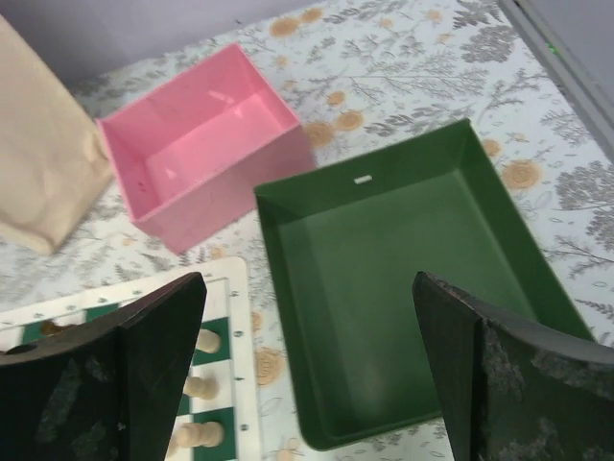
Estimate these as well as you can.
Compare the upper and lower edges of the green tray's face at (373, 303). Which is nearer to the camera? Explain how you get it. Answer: Normal (right, down, forward): x=-0.23, y=-0.44, z=-0.87
Result: Lower
